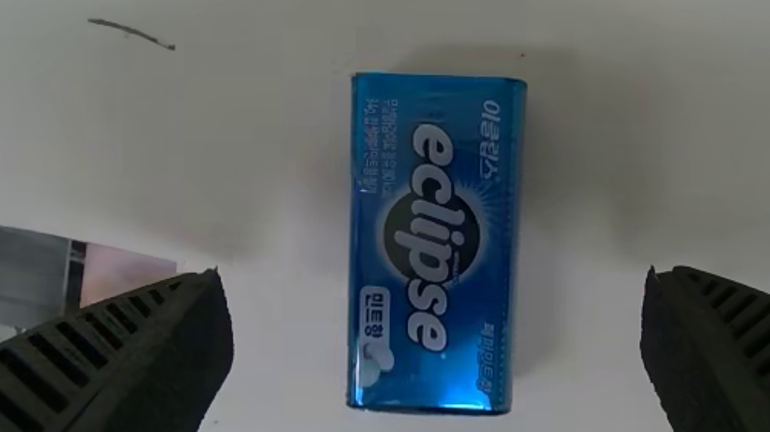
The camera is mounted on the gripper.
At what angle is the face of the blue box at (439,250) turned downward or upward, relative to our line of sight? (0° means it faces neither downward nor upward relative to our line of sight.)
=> Downward by 7°.
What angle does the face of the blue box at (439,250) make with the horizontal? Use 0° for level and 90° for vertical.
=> 1°.
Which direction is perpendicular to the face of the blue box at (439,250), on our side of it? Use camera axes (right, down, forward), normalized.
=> [-0.16, 0.07, -0.98]
